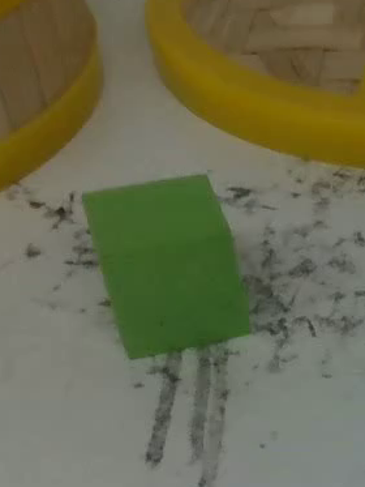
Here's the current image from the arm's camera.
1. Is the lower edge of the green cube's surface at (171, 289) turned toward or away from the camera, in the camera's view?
away from the camera
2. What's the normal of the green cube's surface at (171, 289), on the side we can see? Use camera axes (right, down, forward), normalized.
[0.11, 0.49, -0.87]
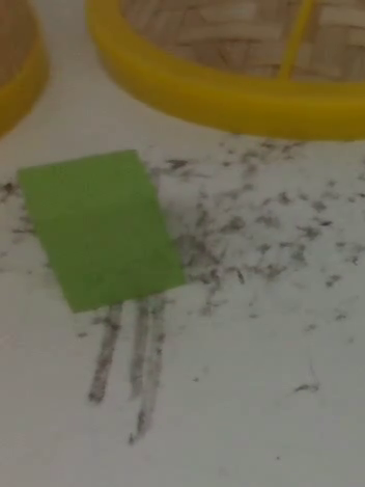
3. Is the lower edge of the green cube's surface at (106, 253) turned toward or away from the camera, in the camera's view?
away from the camera
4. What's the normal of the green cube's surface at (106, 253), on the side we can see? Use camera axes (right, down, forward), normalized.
[0.16, 0.48, -0.86]
